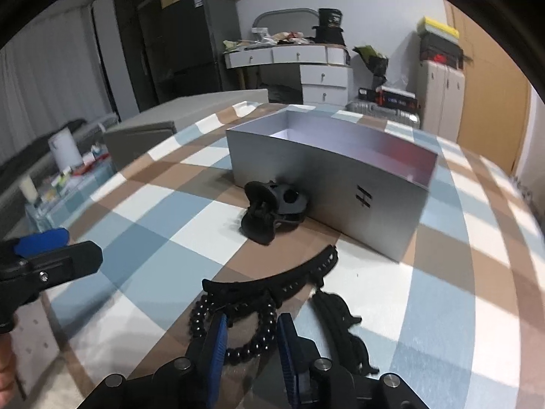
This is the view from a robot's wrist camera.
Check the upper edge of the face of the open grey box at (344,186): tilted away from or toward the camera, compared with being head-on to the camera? Toward the camera.
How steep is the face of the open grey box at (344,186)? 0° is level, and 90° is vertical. 89 deg.
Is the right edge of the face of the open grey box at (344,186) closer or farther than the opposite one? Closer.
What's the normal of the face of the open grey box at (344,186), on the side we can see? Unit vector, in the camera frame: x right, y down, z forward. x=-0.65, y=0.44, z=-0.61
